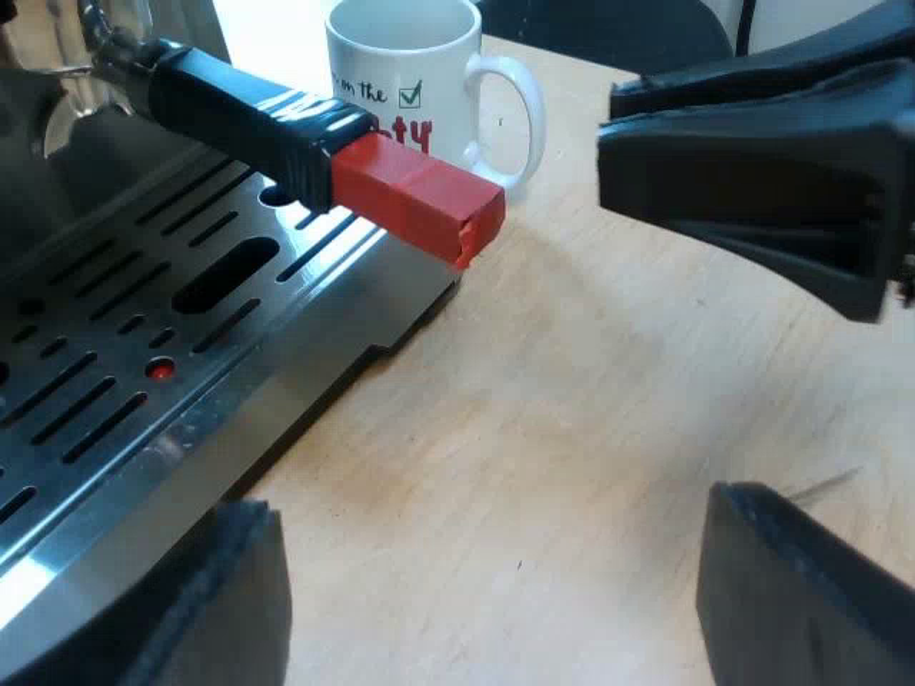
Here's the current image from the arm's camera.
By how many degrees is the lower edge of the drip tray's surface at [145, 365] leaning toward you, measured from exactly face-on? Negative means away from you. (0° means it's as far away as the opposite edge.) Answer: 46
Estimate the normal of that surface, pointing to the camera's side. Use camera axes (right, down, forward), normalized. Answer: [0.00, -0.72, -0.69]
